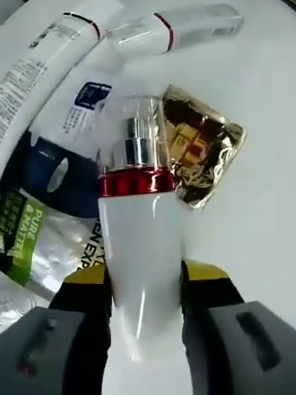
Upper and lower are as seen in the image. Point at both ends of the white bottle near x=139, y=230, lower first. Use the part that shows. x=151, y=359 and x=130, y=97
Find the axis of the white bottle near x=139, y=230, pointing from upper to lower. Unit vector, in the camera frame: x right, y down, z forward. (0.07, 1.00, -0.01)
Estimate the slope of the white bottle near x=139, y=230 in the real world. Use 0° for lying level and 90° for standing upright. 4°
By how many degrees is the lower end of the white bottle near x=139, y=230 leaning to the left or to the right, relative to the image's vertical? Right by 4°
